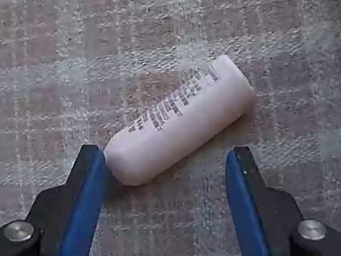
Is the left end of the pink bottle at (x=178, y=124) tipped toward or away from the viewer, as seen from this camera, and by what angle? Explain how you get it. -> Ends: left (x=110, y=170); right (x=245, y=77)
Axis, right to left (right, down, forward): (-0.81, 0.57, 0.15)
Result: 7 degrees away
